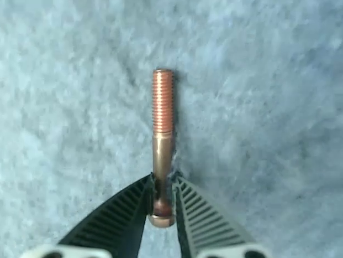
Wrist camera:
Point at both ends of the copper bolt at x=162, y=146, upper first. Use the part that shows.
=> x=162, y=69 and x=161, y=227
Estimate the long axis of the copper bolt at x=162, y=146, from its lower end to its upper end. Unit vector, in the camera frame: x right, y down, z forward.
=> x=0.01, y=-0.98, z=-0.22
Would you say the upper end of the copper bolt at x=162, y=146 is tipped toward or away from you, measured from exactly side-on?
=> Toward.
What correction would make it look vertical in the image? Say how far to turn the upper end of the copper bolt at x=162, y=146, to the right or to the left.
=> 0°.
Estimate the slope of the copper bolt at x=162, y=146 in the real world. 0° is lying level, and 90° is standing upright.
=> 11°.
